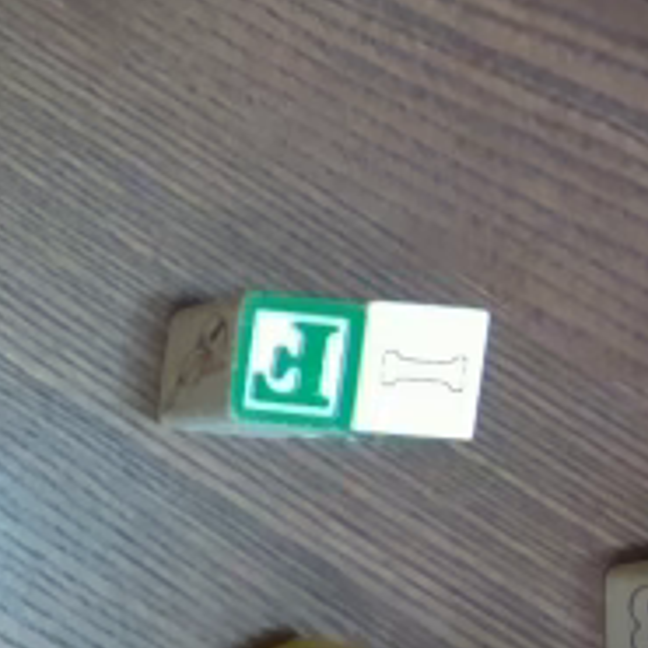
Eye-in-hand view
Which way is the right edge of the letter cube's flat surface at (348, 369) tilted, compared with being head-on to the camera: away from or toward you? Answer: Away
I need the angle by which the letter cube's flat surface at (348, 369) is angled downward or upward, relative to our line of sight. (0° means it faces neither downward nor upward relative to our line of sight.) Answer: Up by 6 deg
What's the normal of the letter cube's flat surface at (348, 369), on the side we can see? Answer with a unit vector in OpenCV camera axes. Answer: x=0.57, y=-0.12, z=-0.82
